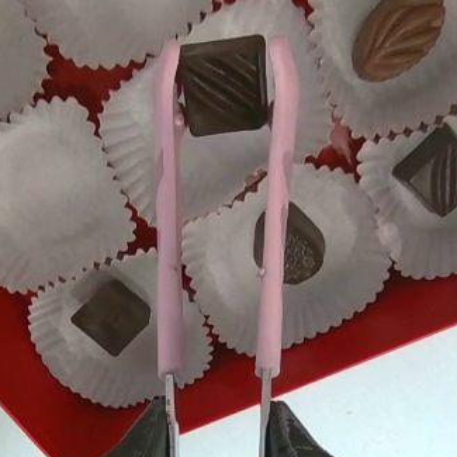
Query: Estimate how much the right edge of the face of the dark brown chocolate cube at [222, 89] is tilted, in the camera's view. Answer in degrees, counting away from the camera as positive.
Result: -7
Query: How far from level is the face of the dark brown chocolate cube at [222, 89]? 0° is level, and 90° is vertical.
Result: 3°
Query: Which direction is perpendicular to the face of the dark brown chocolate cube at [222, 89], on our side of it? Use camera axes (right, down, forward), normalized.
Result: (-0.10, 0.36, -0.93)
